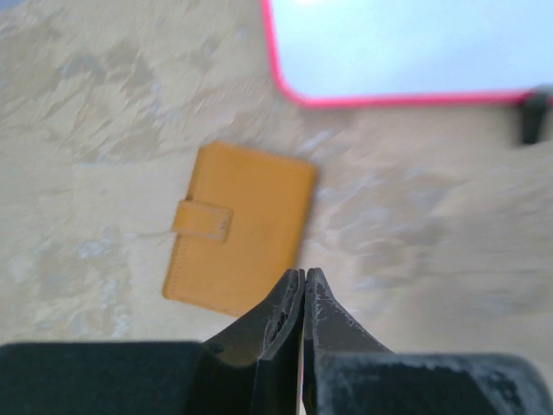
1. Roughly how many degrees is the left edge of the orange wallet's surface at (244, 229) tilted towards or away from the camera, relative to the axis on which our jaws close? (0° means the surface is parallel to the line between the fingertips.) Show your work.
Normal (right, down, forward): (-0.25, -0.13, -0.96)
Line between the fingertips: (0.99, 0.00, -0.12)
Result: Away by 8°.
